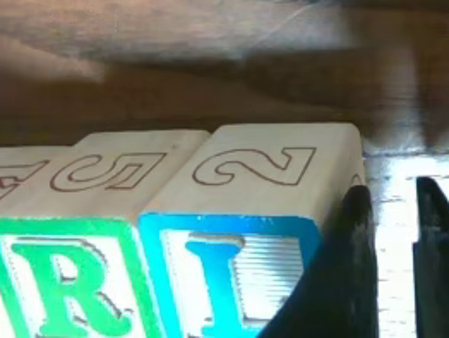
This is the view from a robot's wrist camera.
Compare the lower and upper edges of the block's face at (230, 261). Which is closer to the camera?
the upper edge
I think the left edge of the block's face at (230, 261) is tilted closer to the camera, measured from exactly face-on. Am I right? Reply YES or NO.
NO
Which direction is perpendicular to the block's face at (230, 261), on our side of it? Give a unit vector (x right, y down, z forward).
(-0.36, 0.48, -0.80)
